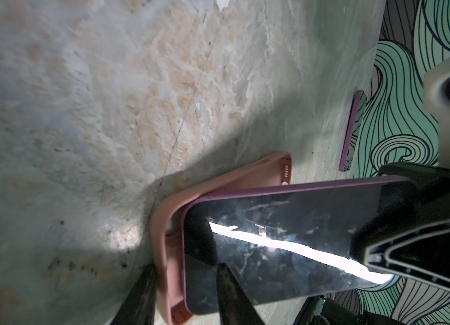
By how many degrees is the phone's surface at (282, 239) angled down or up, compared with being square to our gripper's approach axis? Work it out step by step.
Normal (right, down, forward): (0.39, 0.16, -0.91)
Fingers: (-0.20, -0.43, 0.88)
Result: 16 degrees up
